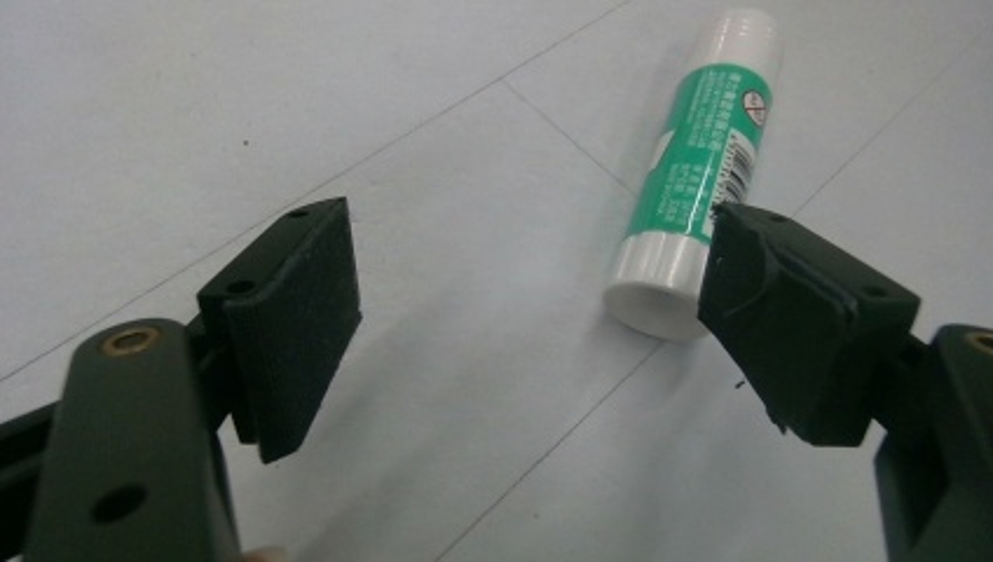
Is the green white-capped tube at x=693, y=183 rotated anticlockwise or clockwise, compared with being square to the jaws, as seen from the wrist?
clockwise

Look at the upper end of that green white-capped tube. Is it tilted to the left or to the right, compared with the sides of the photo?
to the right

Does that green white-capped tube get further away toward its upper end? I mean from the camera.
yep

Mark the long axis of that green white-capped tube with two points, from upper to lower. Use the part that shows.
x=755, y=10 and x=640, y=330

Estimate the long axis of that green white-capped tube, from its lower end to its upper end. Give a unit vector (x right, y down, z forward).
(0.42, -0.82, 0.38)

